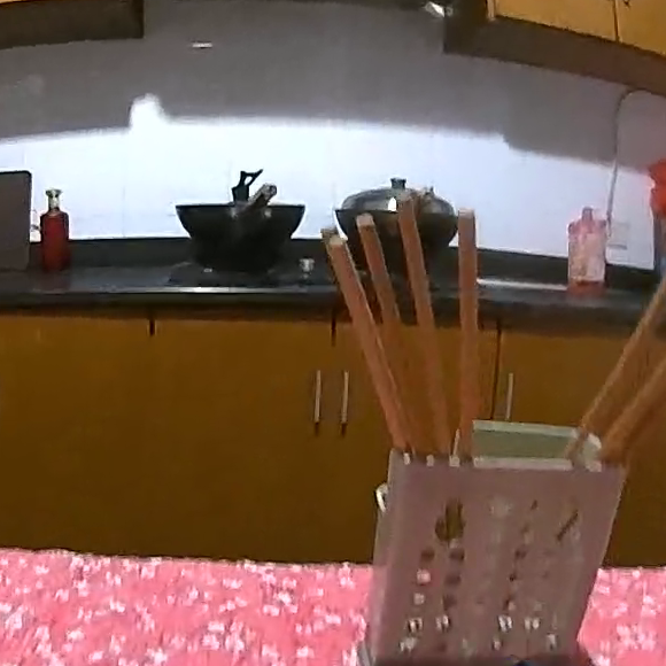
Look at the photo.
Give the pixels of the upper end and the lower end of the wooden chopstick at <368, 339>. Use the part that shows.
<329, 227> and <404, 453>

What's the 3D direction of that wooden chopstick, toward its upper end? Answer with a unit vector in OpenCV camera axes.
x=-0.30, y=-0.84, z=-0.45

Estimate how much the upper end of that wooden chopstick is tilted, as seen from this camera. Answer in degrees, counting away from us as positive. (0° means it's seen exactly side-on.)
-29

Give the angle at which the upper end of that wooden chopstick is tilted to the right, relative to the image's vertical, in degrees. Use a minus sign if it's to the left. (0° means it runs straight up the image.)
-19

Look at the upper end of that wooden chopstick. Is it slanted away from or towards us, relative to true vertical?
towards

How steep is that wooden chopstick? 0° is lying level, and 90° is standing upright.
61 degrees

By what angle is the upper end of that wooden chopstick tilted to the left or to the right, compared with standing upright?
21 degrees left

